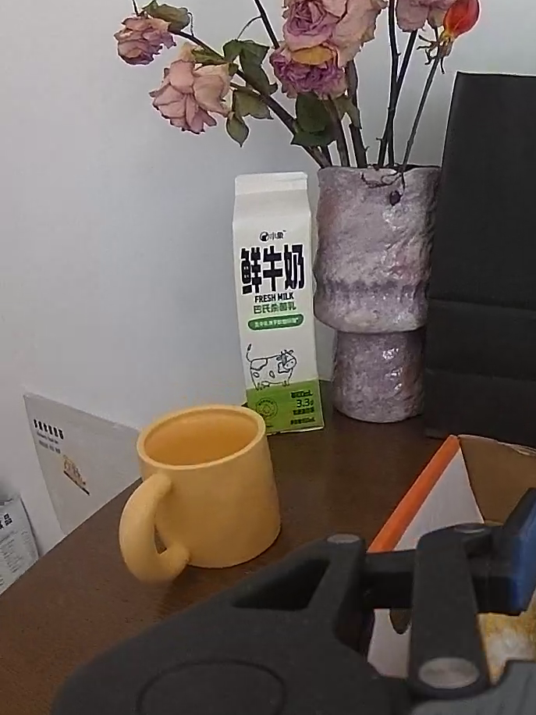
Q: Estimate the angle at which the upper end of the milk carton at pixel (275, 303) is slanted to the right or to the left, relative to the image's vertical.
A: left by 4 degrees
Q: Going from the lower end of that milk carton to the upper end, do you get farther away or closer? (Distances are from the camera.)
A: closer
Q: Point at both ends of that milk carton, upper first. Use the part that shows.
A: (271, 172) and (290, 432)
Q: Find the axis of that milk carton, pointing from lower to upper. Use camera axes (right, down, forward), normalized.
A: (-0.12, -0.96, -0.26)
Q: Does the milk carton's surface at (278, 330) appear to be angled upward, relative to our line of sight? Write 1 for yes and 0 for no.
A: 0
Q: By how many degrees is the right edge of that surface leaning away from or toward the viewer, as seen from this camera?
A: away by 3 degrees
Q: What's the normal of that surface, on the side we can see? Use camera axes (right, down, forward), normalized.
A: (0.03, 0.29, -0.96)
